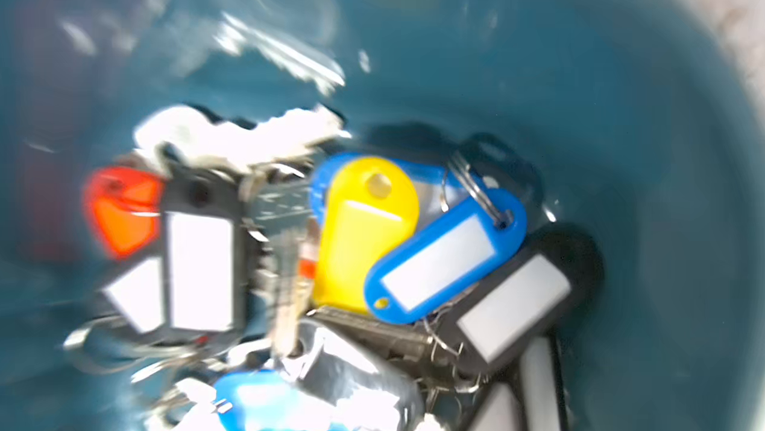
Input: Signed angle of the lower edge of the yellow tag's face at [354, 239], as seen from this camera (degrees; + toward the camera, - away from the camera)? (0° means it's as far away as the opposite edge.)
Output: -20
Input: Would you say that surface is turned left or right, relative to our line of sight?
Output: left
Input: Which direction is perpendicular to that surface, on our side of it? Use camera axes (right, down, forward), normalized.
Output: [-0.16, 0.29, -0.94]
